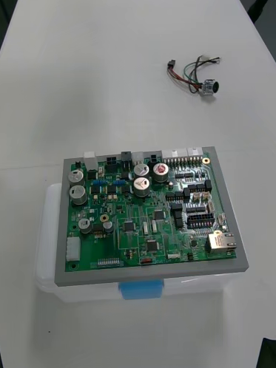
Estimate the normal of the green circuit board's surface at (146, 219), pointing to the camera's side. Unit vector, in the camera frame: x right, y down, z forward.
x=-0.05, y=-0.57, z=-0.82
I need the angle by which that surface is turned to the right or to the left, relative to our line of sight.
left by 2 deg
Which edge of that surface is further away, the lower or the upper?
upper
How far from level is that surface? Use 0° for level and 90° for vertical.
2 deg
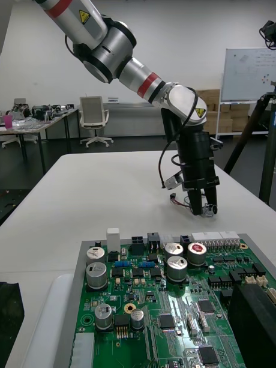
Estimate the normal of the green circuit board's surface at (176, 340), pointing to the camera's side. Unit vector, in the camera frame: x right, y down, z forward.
x=-0.01, y=-0.92, z=-0.39
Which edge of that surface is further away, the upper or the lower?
upper
